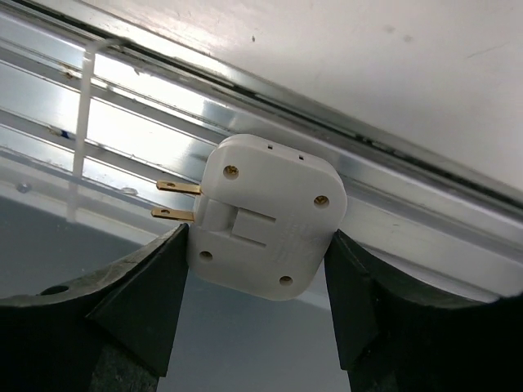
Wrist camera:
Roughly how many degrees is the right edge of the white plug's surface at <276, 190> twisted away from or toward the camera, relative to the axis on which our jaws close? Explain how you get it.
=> Normal (right, down, forward): [-0.06, 0.39, -0.92]
Line between the fingertips: [1.00, 0.00, -0.03]
Result: 2 degrees toward the camera
